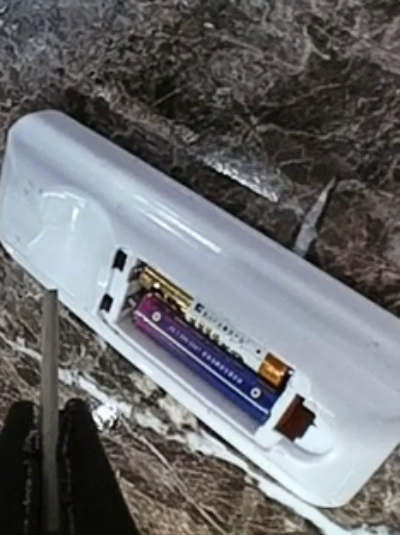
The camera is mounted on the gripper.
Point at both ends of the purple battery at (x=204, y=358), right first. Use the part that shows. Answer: (x=273, y=410) and (x=135, y=305)
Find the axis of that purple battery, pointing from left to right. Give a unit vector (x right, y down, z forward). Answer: (0.76, 0.52, -0.38)
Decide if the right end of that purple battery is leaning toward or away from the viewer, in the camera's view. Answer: Toward
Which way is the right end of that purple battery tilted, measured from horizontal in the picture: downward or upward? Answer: Down
